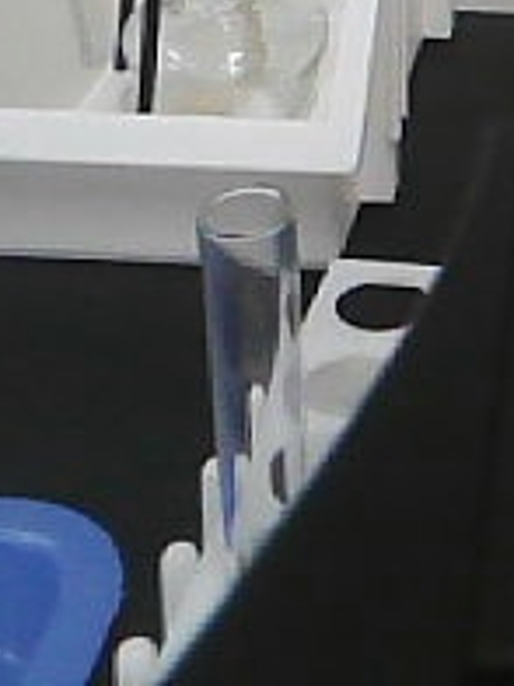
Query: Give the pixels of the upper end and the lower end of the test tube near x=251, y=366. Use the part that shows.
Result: x=243, y=187 and x=259, y=558
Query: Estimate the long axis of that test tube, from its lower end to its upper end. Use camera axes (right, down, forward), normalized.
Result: [-0.05, -0.66, -0.75]
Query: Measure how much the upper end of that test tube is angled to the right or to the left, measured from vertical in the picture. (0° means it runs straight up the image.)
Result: Left by 2°
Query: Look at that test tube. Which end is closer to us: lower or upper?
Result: Upper
